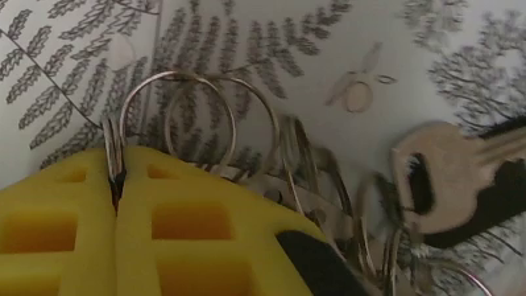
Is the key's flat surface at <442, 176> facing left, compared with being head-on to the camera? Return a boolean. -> False
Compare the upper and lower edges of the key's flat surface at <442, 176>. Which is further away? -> Lower
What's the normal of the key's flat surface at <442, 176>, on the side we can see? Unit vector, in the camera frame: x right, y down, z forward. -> (0.49, 0.30, -0.82)
